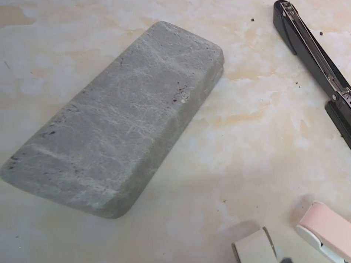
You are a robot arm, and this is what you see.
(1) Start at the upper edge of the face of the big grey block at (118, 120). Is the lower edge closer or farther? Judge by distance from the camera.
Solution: Closer.
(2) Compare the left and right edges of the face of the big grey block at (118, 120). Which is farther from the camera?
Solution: Left.
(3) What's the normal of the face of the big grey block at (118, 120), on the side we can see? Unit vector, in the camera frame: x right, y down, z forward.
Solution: x=-0.20, y=-0.46, z=-0.87
